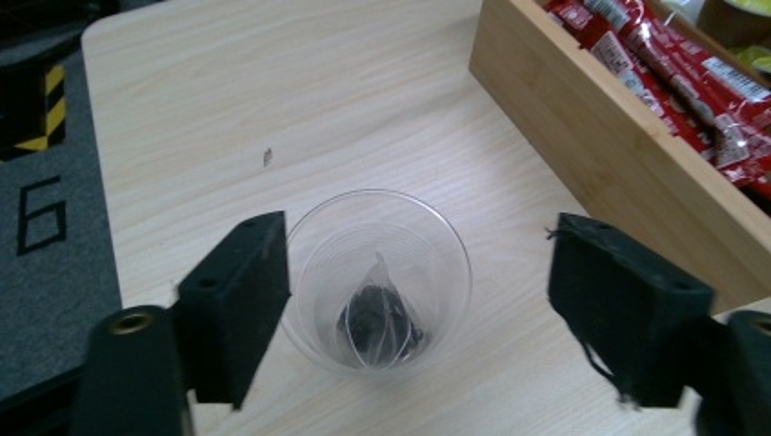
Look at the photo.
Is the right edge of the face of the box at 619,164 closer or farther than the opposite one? Closer.
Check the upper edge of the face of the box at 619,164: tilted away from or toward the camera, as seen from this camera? Toward.
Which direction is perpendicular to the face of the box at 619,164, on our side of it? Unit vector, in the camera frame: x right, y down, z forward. x=-0.90, y=0.39, z=-0.20
